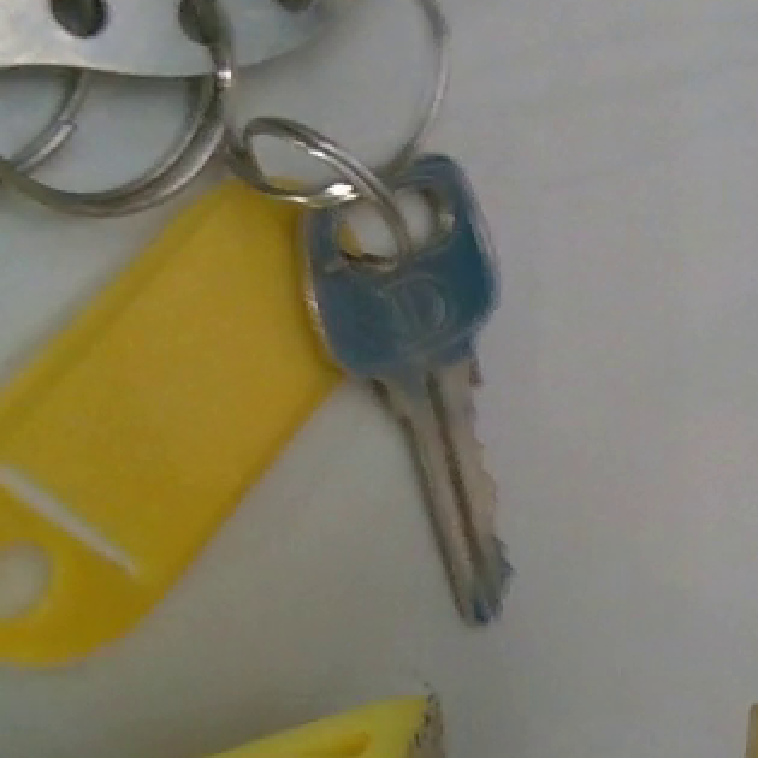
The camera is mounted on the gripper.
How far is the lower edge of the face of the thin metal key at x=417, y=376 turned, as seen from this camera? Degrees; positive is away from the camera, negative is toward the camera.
7
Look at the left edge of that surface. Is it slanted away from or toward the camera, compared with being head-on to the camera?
Toward the camera.
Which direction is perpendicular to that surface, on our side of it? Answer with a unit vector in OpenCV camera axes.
(0.57, 0.09, -0.82)
